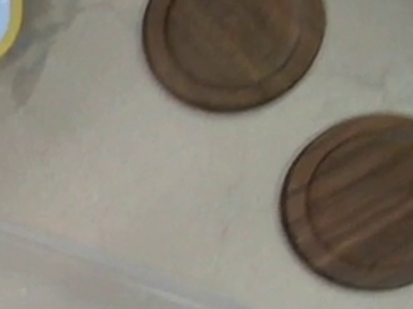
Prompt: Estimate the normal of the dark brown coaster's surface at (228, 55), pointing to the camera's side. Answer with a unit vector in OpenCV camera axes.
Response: [0.28, -0.36, -0.89]

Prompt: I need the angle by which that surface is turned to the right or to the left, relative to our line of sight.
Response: To the right by 19°.

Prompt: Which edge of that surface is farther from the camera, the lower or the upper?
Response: The upper edge.

